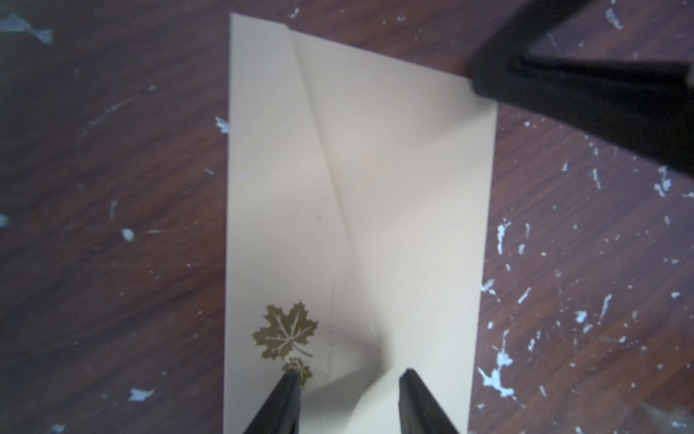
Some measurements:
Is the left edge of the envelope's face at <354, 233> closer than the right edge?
Yes
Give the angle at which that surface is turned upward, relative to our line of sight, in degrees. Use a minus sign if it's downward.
-6
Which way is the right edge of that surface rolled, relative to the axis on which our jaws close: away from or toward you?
Away
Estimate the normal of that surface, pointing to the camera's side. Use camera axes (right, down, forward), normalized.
(0.23, 0.04, -0.97)
